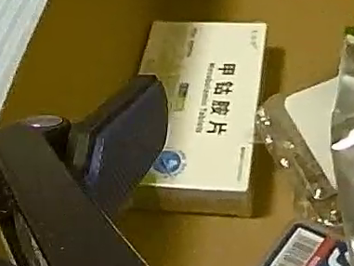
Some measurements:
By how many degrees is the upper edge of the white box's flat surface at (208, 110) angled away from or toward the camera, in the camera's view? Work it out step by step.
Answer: Normal (right, down, forward): x=-0.16, y=-0.61, z=-0.78
Result: away by 40°
